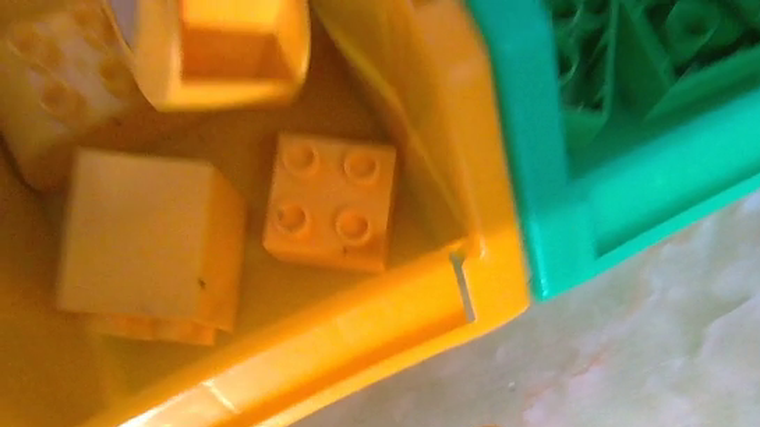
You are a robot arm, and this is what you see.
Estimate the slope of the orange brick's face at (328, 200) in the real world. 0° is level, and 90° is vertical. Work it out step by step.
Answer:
Normal (right, down, forward): (-0.13, -0.26, -0.96)
Up: (-0.07, -0.28, -0.96)
Result: 3 deg
